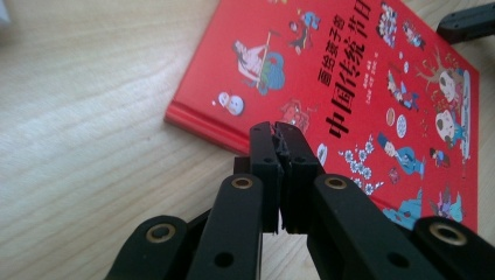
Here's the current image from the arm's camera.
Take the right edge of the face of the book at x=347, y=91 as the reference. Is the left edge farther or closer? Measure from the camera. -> Closer
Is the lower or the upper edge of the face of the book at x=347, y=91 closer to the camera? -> The lower edge
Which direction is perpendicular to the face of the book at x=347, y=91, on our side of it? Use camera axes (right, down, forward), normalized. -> [0.43, -0.17, -0.89]
